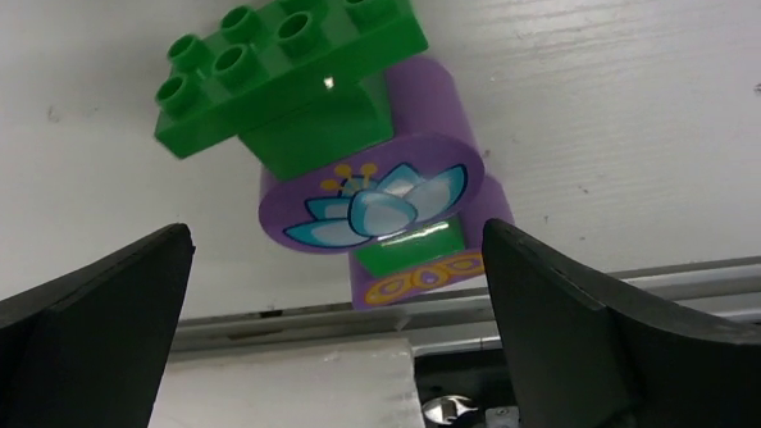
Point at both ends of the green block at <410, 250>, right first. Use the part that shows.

<463, 231> and <358, 268>

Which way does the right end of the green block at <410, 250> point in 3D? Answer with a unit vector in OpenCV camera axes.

x=0.91, y=-0.34, z=-0.25

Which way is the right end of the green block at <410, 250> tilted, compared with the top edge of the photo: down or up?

up

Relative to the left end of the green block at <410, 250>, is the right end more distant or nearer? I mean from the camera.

nearer

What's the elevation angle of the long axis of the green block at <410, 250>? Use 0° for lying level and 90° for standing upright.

0 deg

